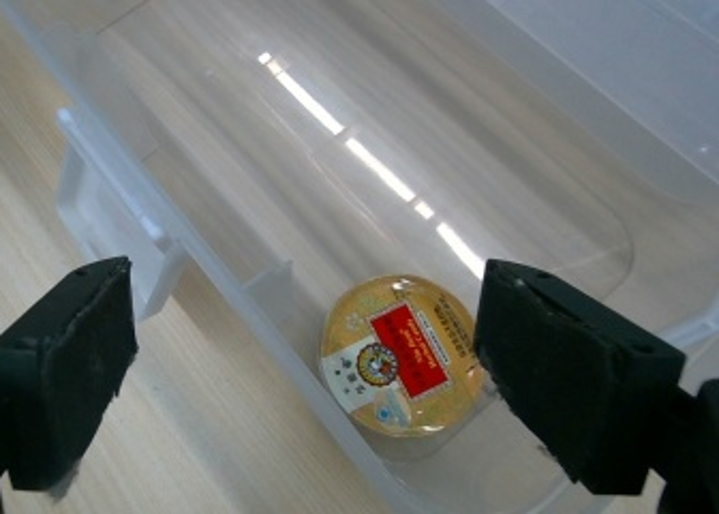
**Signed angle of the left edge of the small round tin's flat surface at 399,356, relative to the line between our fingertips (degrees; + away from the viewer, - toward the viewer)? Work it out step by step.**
Normal (right, down, forward): x=0.10, y=-0.28, z=-0.96
Line between the fingertips: x=0.98, y=0.01, z=0.21
Result: 6

